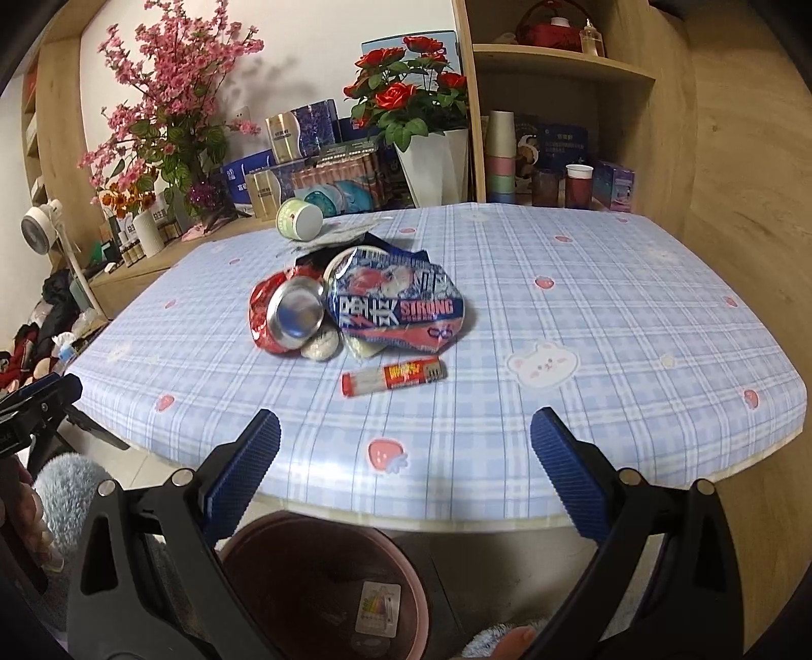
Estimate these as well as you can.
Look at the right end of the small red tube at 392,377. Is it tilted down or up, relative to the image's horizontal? up
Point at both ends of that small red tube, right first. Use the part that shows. 445,367 and 339,386
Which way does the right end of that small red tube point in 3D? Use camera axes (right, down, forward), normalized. (0.98, -0.19, -0.04)
